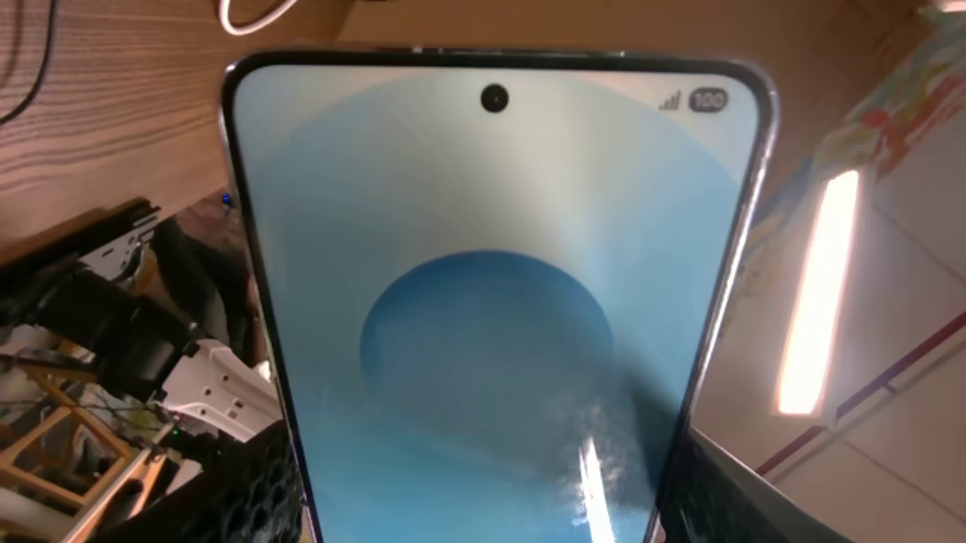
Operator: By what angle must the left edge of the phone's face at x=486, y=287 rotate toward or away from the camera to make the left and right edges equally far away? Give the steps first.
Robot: Normal (right, down, forward): (-0.01, 0.39, -0.92)
Result: 0 degrees
